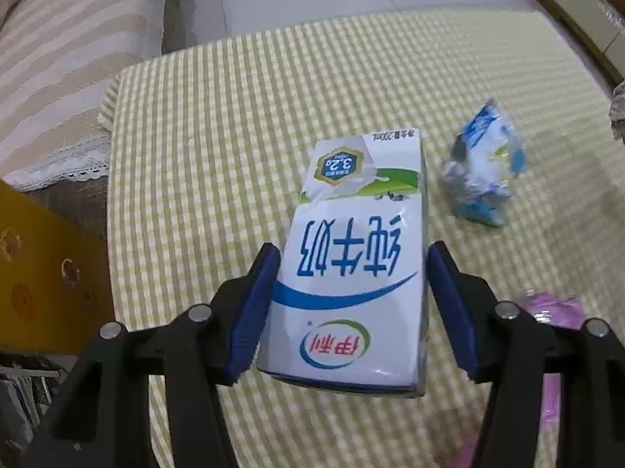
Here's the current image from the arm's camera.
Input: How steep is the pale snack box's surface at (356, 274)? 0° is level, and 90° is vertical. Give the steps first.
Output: Normal (right, down, forward): [-0.34, -0.53, -0.78]
Up: [-0.04, -0.26, -0.96]
Result: 26 degrees.
